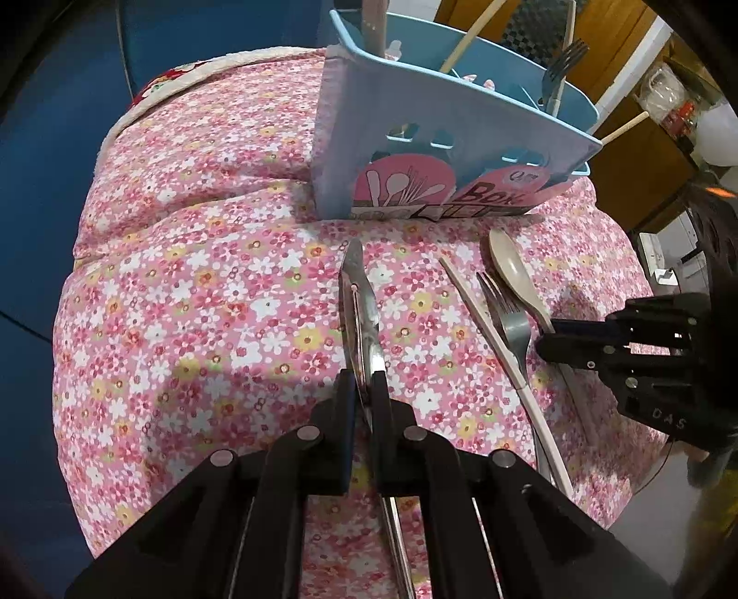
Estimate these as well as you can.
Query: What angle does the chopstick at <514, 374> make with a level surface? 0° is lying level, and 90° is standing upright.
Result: 3°
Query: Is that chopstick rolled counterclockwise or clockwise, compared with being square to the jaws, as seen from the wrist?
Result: counterclockwise
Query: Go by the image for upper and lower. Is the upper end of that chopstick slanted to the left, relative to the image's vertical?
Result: yes
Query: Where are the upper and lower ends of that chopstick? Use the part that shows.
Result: <440, 254> and <571, 498>
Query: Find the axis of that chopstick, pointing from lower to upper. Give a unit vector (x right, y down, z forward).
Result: x=-0.47, y=-0.83, z=0.30
